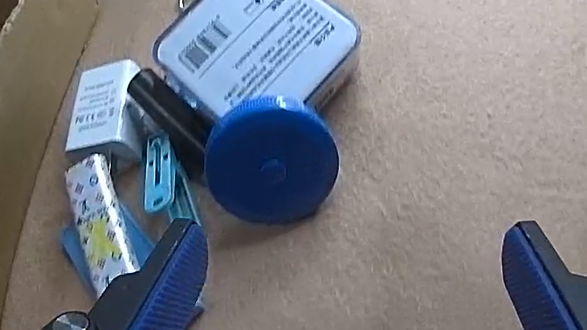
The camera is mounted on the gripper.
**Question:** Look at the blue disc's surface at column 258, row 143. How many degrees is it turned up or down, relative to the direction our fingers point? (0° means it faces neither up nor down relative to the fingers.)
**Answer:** 6° down

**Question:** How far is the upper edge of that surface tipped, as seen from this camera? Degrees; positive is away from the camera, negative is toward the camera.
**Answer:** -26

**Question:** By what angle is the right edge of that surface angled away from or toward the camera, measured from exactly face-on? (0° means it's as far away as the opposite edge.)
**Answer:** 4° away

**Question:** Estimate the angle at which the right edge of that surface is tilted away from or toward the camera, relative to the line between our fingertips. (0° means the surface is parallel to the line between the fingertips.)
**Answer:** 13° away

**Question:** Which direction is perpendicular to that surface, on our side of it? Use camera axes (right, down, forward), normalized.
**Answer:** (0.12, 0.47, -0.87)

